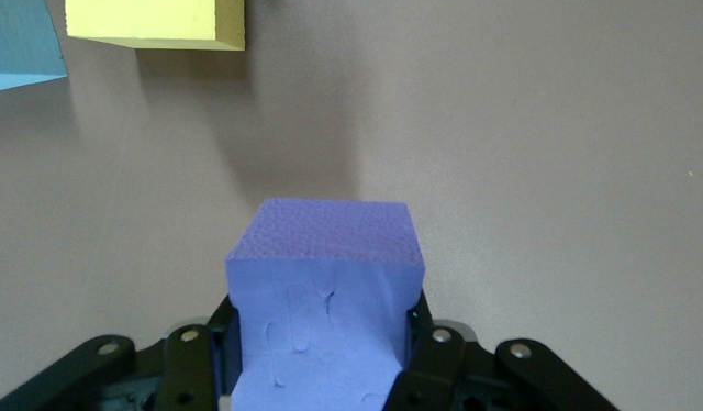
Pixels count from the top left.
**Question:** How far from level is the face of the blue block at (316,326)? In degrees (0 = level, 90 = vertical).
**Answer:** 2 degrees

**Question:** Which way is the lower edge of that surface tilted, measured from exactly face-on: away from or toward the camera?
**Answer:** away

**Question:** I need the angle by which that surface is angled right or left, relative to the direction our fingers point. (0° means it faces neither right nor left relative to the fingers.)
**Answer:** 0 degrees

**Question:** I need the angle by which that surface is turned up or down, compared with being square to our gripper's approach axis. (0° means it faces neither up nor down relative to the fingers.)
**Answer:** 4 degrees down

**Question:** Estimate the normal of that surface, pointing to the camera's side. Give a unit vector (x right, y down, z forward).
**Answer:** x=0.00, y=0.27, z=-0.96

